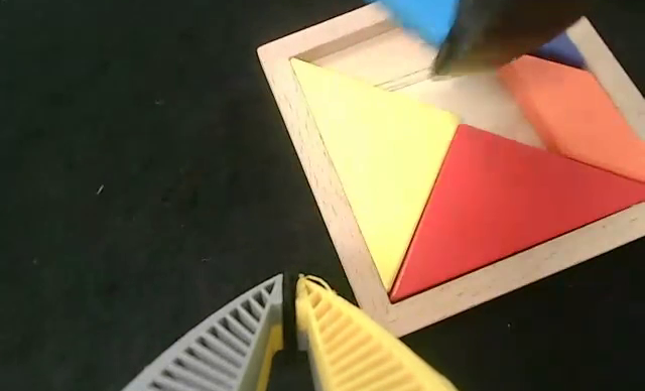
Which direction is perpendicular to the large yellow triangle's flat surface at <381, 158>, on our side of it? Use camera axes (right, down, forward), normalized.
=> x=-0.05, y=-0.33, z=-0.94
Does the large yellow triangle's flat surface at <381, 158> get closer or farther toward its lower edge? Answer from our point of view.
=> closer
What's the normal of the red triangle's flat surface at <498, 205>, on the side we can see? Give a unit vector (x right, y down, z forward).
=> x=-0.05, y=-0.33, z=-0.94
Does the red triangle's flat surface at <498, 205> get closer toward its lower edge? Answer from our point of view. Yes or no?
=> yes
